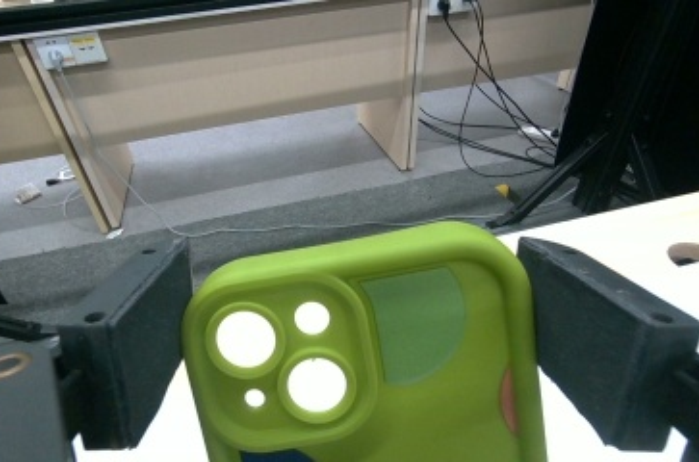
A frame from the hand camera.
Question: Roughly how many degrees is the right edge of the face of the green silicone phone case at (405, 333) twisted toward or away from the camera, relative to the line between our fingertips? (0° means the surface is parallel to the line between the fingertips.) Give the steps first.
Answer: Normal (right, down, forward): x=0.09, y=0.15, z=-0.98
Line between the fingertips: x=1.00, y=0.00, z=0.08
Result: Away by 1 degree.

